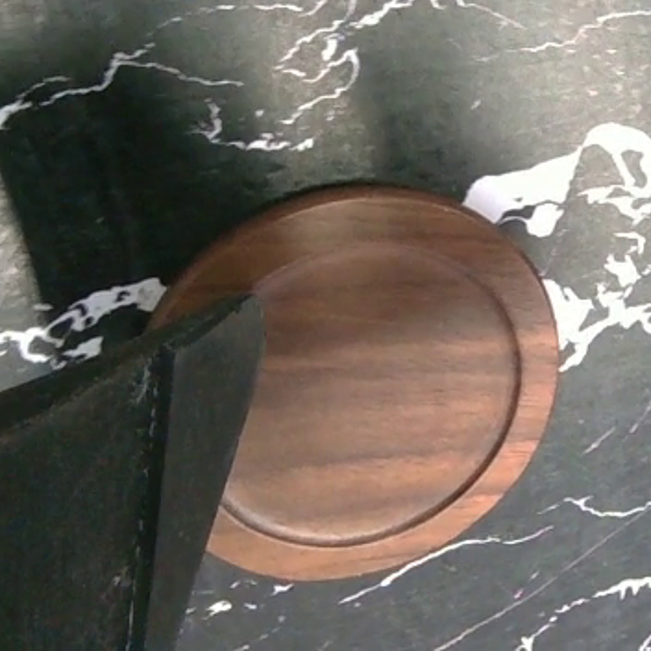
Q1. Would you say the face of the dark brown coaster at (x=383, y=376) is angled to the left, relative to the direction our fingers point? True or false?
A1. False

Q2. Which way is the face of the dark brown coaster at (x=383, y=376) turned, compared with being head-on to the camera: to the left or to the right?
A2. Right

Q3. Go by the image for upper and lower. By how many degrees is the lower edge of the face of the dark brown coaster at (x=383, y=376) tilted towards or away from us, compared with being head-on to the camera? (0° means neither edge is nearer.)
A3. Away by 29 degrees

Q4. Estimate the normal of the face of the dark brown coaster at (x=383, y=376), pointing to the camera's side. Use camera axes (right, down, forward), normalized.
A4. x=0.13, y=0.42, z=-0.90

